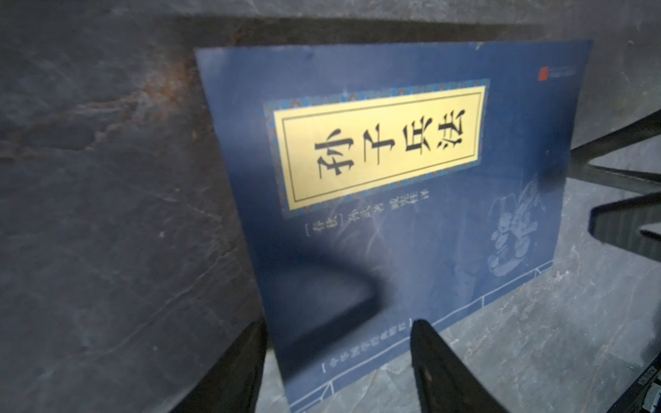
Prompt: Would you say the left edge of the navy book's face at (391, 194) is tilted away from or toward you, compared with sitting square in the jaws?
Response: toward me

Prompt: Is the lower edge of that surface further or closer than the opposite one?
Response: further

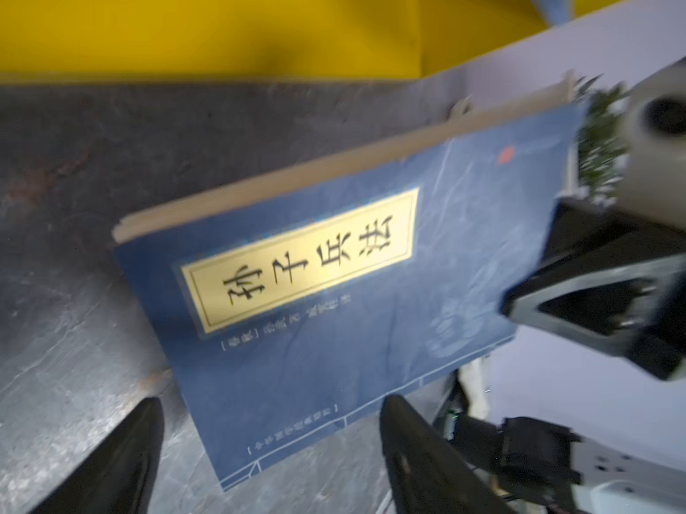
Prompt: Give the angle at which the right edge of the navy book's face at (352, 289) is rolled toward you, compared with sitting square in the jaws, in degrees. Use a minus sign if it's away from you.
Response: -18

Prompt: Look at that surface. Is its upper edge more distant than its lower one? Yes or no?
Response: no

